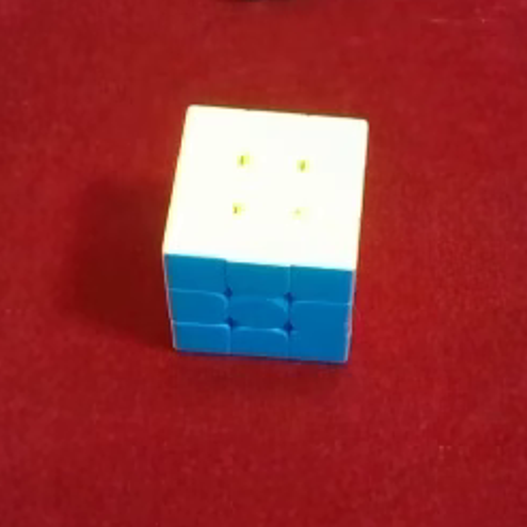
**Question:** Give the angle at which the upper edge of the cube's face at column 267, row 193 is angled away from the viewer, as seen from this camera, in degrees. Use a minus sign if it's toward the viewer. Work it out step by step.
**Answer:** Normal (right, down, forward): x=0.01, y=-0.56, z=-0.83
Result: 37

